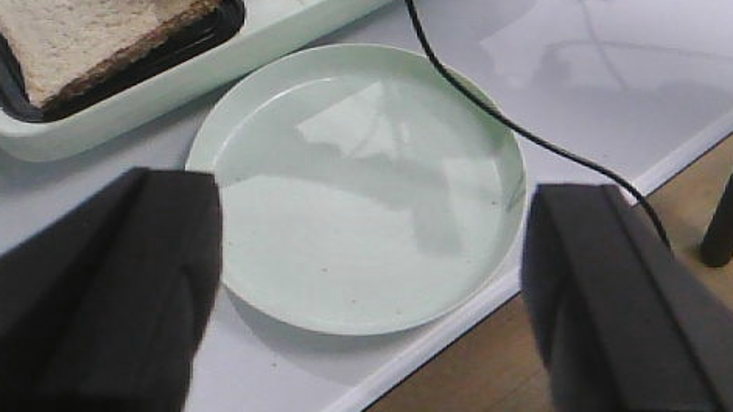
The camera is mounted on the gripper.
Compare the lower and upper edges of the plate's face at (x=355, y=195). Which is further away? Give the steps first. Normal (right, down, forward): [0.01, -0.51, -0.86]
Result: Upper
